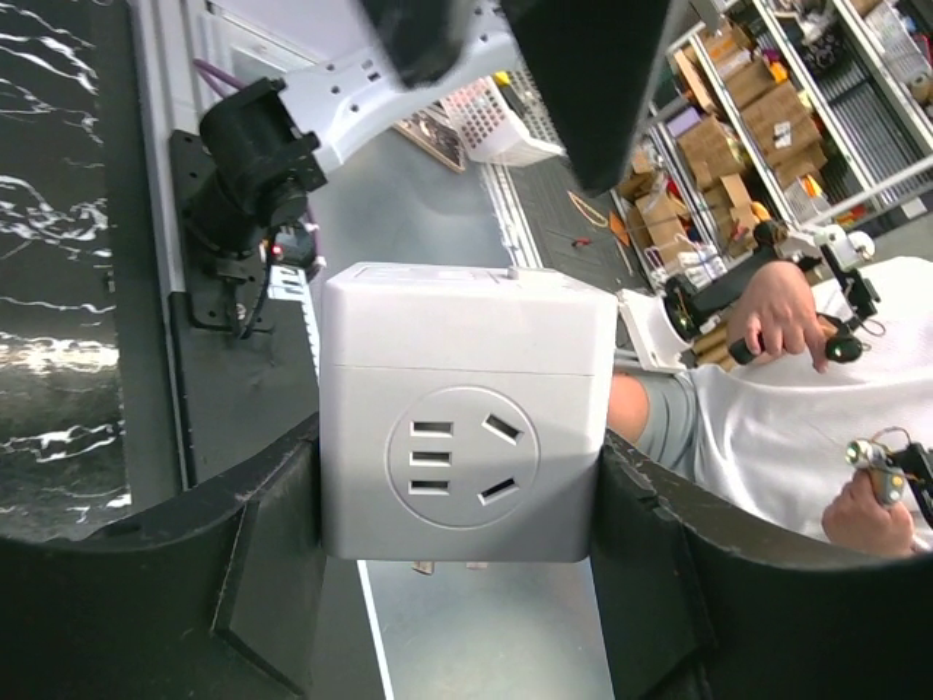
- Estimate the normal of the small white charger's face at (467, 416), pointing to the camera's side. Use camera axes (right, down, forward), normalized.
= x=0.04, y=0.21, z=-0.98
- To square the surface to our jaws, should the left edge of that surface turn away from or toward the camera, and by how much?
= turn it away from the camera by 3 degrees
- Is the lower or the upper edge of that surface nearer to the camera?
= upper
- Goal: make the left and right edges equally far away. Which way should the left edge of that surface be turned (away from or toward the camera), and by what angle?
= turn it away from the camera by 3 degrees
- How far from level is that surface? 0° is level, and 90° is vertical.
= 58 degrees
